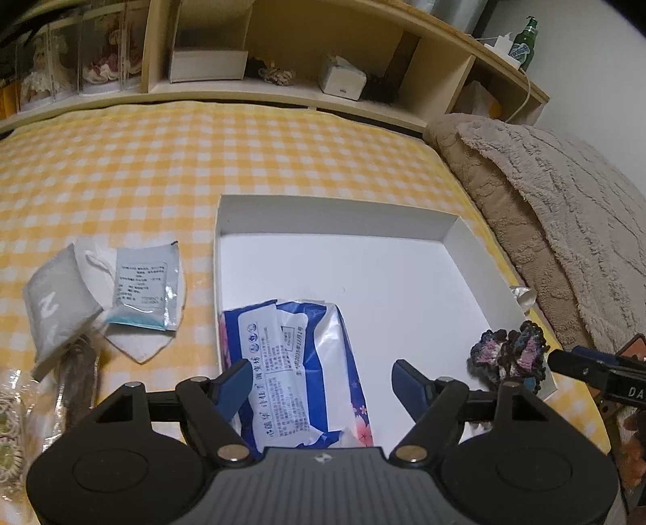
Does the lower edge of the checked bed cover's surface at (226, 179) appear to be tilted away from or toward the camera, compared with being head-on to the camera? Toward
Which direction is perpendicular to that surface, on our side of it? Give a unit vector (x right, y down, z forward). [0.29, -0.61, -0.74]
